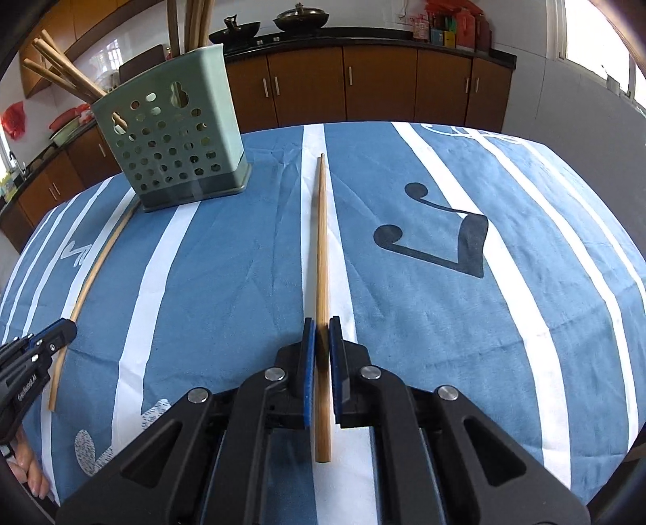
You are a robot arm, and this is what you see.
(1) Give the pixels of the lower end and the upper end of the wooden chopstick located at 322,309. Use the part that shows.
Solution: 323,462 and 322,154
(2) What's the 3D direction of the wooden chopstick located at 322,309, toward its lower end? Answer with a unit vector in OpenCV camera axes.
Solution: (0.00, 0.77, -0.64)
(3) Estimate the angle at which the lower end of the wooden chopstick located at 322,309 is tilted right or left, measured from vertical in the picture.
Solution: 0°
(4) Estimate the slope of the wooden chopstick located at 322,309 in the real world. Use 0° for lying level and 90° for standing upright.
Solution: 1°
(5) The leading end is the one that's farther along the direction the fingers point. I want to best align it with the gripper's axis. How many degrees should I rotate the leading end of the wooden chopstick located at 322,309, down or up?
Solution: Turn it 35° down
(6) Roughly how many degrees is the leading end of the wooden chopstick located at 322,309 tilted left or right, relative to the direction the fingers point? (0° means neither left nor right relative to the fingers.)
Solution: 0°
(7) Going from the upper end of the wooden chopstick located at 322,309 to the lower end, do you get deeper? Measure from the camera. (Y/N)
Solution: N
